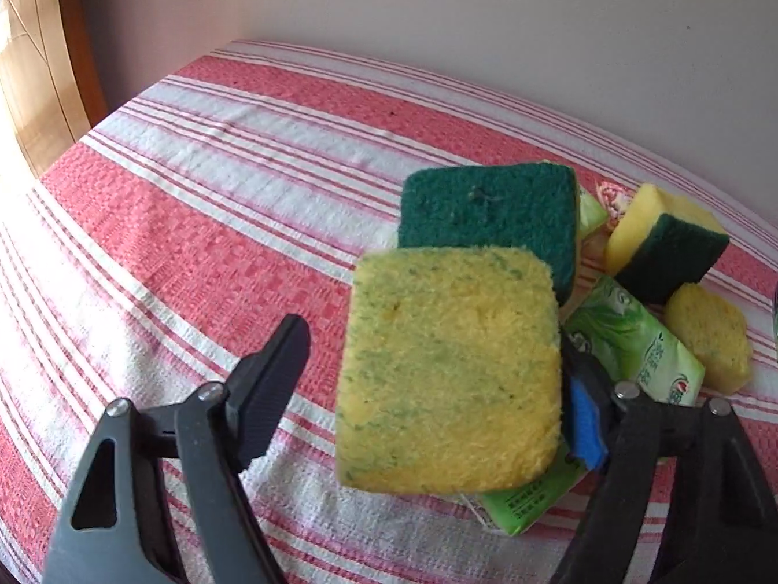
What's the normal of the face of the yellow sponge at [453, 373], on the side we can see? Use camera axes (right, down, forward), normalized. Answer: (-0.20, -0.39, -0.90)
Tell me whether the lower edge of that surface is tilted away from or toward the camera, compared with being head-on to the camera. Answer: Toward.
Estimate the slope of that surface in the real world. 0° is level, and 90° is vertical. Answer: 19 degrees.
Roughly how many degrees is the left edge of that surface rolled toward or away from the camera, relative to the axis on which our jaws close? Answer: Away by 8 degrees.
